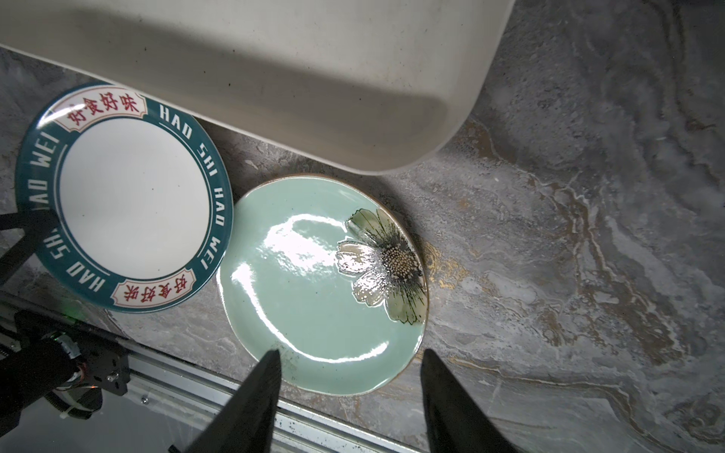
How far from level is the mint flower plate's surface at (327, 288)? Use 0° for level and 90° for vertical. 0°
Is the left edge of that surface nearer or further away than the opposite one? further away
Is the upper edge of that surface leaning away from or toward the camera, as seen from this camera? toward
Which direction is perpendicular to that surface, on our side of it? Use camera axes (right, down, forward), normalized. (-0.20, 0.26, -0.95)
